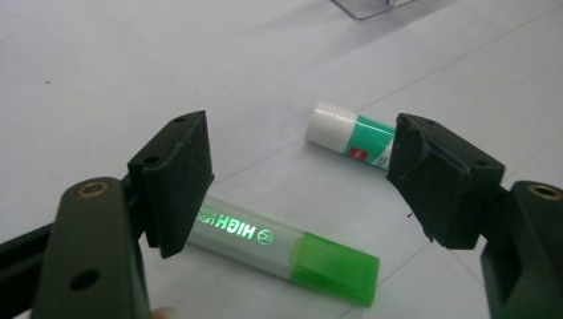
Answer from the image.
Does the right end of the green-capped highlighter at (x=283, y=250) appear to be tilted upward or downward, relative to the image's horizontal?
Downward.
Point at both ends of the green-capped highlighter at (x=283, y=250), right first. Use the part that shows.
(x=376, y=286) and (x=197, y=217)
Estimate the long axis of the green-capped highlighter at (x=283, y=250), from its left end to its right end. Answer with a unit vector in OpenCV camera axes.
(0.94, 0.32, -0.14)
